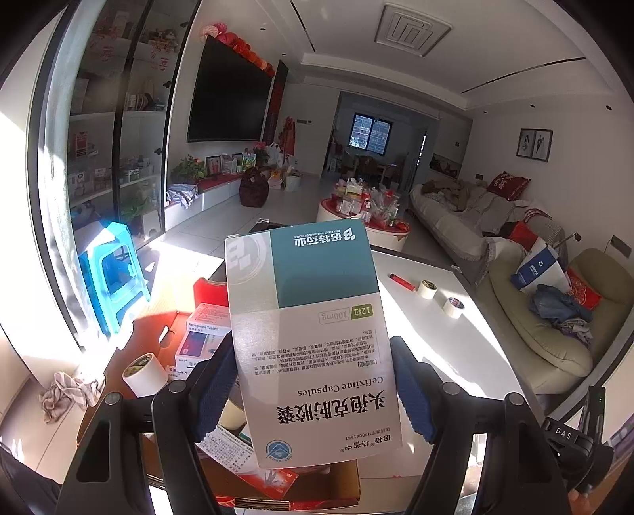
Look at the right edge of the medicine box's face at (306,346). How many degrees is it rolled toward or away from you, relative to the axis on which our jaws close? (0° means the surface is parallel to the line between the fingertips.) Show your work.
Normal (right, down, forward): (0.00, -0.38, -0.92)
Line between the fingertips: (1.00, 0.01, 0.03)
Result: Toward me by 2°.
